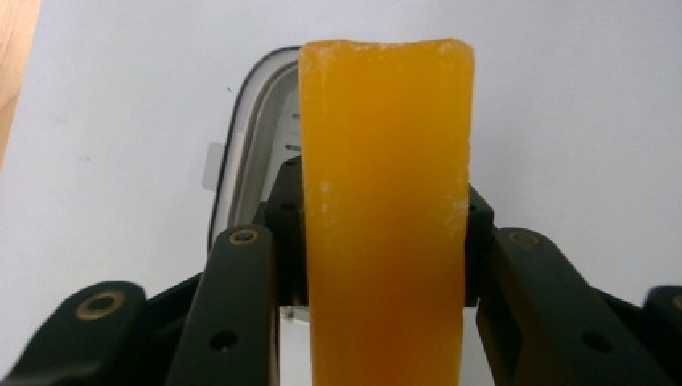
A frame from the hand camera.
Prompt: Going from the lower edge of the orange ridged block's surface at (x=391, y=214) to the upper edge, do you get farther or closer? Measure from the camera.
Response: closer

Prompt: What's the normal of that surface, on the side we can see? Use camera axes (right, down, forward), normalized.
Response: x=0.04, y=0.16, z=-0.99

